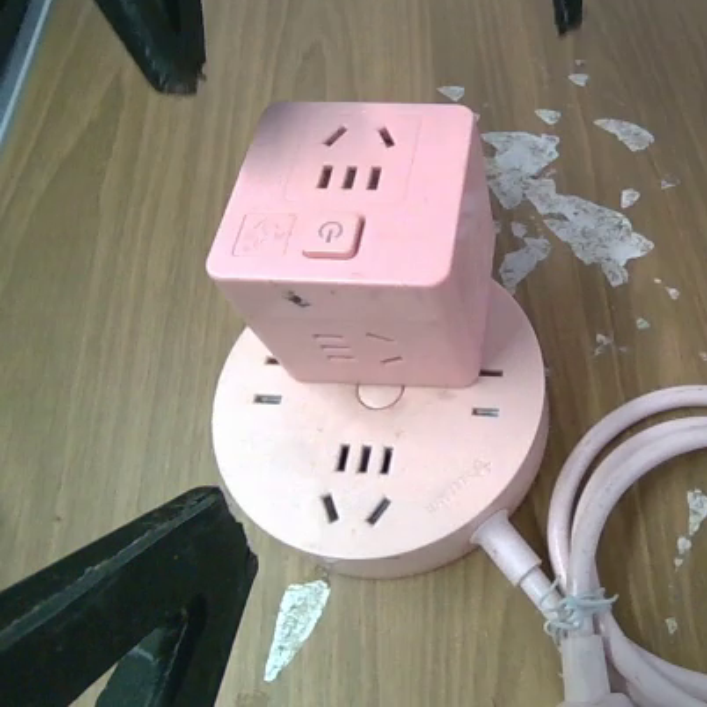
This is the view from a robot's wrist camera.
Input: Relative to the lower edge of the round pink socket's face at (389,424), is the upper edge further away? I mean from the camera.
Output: yes
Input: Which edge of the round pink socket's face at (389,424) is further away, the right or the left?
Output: left
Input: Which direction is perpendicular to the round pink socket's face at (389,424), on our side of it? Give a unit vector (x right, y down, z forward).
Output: x=-0.25, y=-0.41, z=-0.87
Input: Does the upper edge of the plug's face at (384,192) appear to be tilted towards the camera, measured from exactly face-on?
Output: no
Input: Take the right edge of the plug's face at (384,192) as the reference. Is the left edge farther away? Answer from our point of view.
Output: yes
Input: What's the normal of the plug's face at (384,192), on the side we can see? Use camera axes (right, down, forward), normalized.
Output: x=-0.25, y=-0.44, z=-0.86
